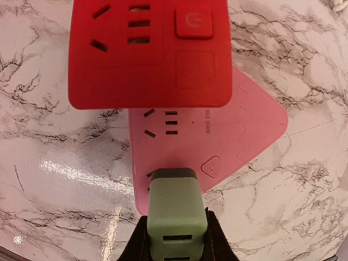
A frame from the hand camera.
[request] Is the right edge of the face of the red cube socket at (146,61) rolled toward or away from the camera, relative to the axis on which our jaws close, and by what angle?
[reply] 0 deg
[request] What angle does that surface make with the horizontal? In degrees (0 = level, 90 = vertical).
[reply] 10 deg
